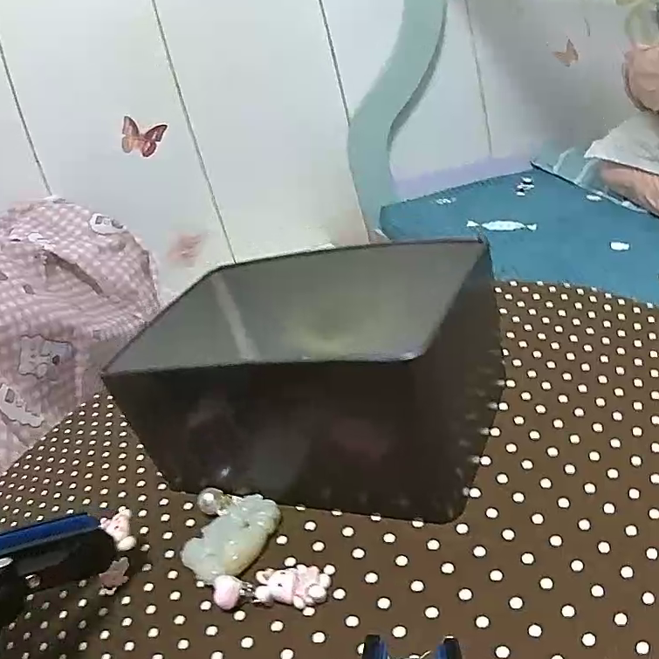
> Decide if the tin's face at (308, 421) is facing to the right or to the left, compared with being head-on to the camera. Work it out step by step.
Normal (right, down, forward): x=-0.41, y=0.51, z=-0.76
Result: to the left
